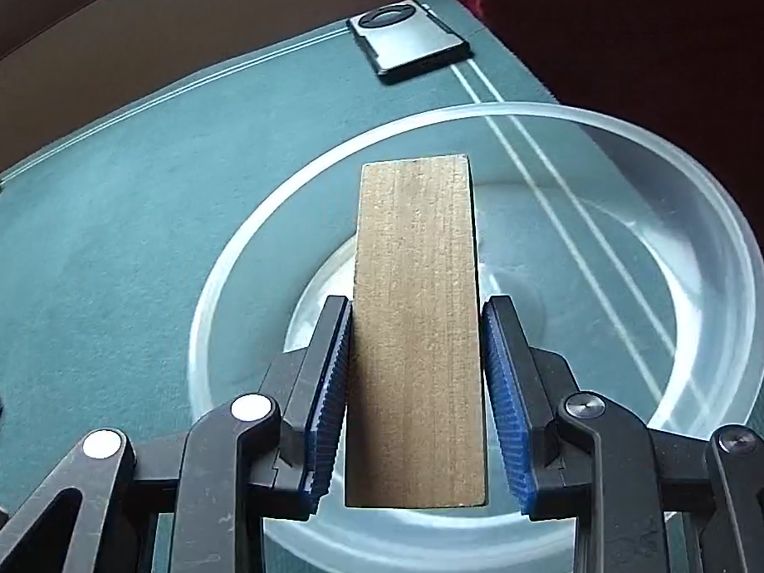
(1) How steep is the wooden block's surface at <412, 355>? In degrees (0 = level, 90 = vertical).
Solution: 16 degrees
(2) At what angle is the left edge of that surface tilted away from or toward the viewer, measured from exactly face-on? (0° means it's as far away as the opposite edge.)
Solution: away by 9 degrees
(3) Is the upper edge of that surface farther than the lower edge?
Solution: yes
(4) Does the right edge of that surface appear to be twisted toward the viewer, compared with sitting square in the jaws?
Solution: yes
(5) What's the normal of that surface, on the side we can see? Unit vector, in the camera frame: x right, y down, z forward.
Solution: x=-0.21, y=-0.40, z=-0.90
